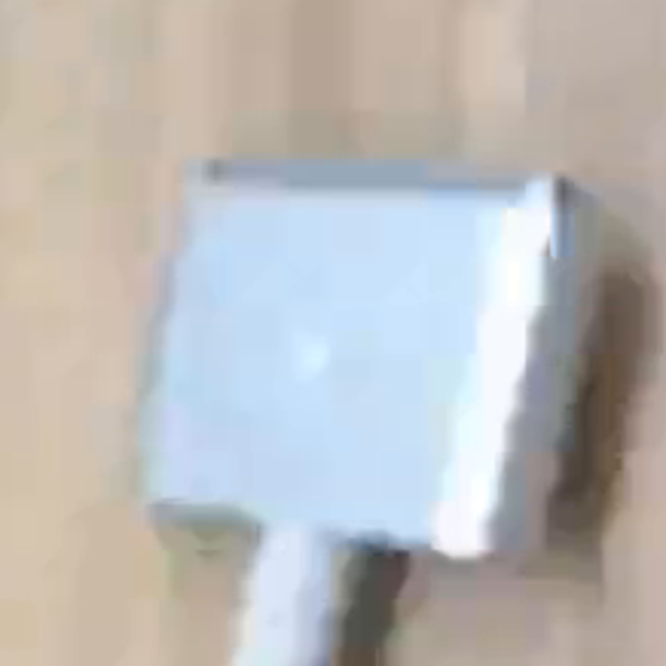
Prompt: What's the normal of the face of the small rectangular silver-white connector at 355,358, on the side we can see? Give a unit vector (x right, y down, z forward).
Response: [-0.52, -0.23, -0.82]

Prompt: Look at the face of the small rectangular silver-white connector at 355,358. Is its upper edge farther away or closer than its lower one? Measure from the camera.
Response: Farther away

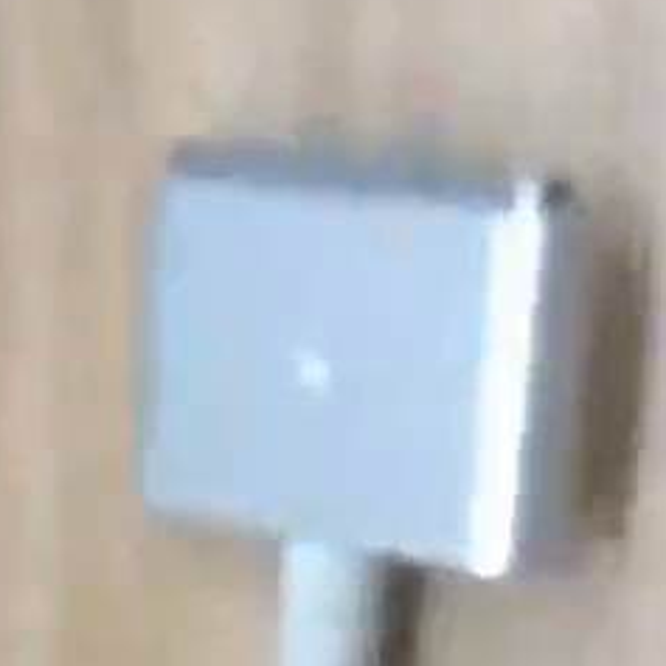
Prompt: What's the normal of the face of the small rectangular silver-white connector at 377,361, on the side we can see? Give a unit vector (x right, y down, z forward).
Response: [-0.46, 0.02, -0.89]

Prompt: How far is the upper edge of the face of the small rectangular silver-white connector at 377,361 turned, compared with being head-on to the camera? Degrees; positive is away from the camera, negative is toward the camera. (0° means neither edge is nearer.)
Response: -2

